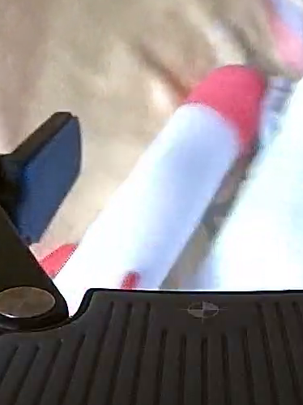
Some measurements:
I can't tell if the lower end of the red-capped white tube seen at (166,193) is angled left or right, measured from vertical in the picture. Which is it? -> left
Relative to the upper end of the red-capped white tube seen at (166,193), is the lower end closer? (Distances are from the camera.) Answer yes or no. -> yes
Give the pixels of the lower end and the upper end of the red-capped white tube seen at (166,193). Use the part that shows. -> (77,315) and (253,68)
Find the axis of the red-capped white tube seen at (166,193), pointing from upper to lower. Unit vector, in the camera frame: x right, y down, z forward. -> x=-0.52, y=0.72, z=-0.46
